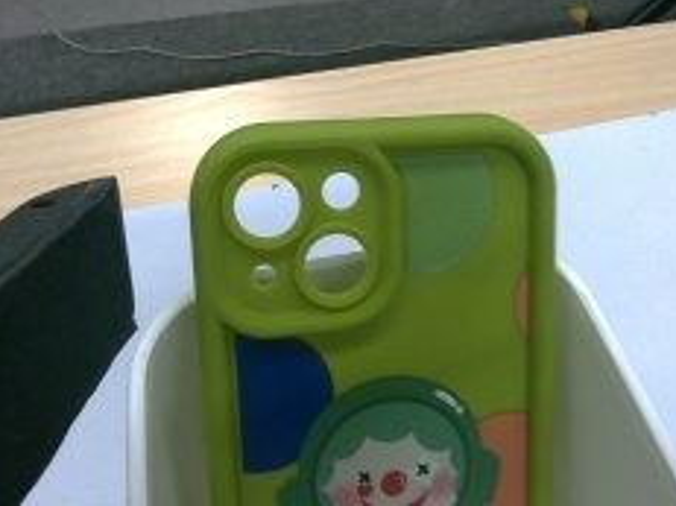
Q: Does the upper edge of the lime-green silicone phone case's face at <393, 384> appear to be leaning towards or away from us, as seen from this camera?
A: towards us
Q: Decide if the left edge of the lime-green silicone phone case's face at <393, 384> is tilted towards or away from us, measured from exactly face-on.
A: towards us
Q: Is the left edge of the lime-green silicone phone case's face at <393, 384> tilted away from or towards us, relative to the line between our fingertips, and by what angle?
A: 10° towards us
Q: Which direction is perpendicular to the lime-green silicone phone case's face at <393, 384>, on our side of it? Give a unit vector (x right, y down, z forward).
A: x=0.11, y=0.29, z=-0.95
